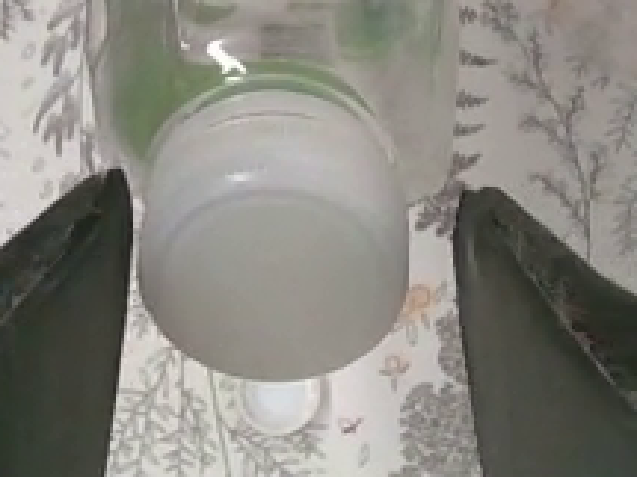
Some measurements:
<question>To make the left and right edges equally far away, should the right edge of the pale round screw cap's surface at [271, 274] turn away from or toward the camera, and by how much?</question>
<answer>turn it 4° toward the camera</answer>
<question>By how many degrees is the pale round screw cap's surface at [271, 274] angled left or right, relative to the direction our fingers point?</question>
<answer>6° right</answer>
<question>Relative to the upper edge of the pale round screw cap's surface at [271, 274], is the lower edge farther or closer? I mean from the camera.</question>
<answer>farther</answer>
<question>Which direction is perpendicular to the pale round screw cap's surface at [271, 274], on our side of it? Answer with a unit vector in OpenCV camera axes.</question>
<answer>[0.09, 0.60, -0.80]</answer>
